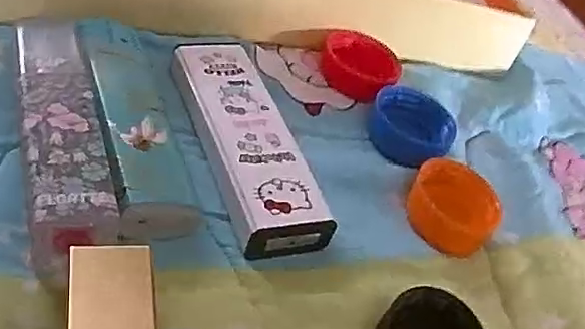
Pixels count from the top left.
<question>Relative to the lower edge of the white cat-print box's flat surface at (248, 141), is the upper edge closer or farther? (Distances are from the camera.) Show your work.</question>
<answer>Normal (right, down, forward): (0.29, -0.69, -0.67)
Result: Farther</answer>
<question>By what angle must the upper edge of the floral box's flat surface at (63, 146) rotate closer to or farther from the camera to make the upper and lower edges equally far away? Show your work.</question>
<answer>Normal (right, down, forward): (0.34, -0.70, -0.63)
Result: Turn it closer to the camera by 46°</answer>
